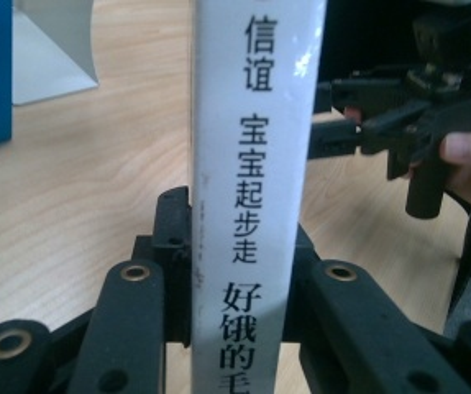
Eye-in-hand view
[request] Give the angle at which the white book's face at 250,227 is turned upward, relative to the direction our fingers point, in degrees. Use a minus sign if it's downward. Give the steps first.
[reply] Normal (right, down, forward): [0.13, 0.33, -0.93]
Fingers: [-0.14, -0.32, 0.94]
Result: -1
